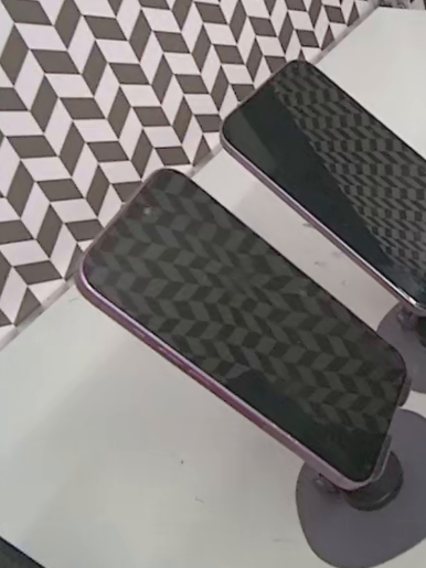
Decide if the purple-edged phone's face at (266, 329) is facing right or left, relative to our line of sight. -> right
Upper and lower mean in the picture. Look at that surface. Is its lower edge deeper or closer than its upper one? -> closer
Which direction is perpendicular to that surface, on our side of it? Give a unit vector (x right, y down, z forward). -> x=0.39, y=-0.37, z=-0.85
